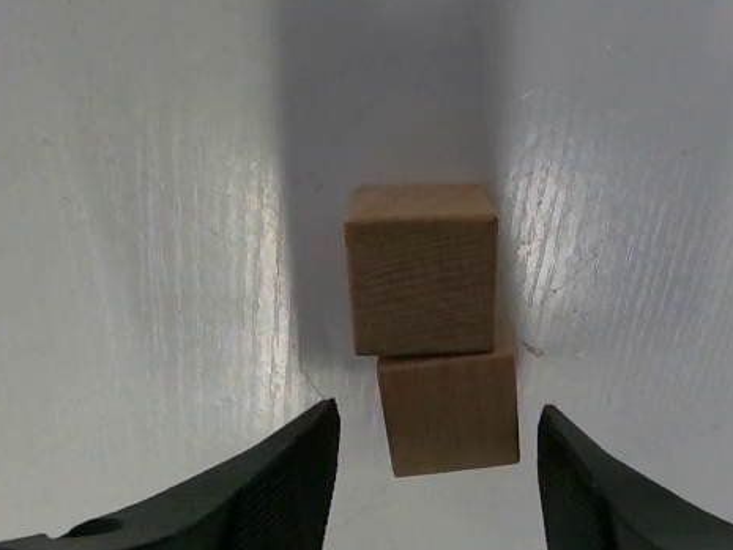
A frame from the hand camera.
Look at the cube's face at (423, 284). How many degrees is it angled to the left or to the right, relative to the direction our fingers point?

4 deg right

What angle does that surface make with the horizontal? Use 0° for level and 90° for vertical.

2 deg

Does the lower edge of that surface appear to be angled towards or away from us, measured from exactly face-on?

Away

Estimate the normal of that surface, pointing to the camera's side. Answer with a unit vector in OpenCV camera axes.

[-0.09, 0.36, -0.93]

